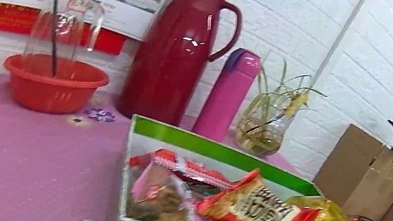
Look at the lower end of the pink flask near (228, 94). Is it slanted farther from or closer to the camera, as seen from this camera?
farther
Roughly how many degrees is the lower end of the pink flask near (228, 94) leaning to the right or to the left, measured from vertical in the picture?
28° left
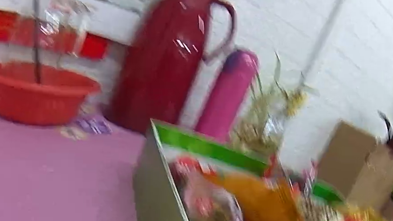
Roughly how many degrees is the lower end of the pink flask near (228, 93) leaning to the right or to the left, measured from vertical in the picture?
22° left
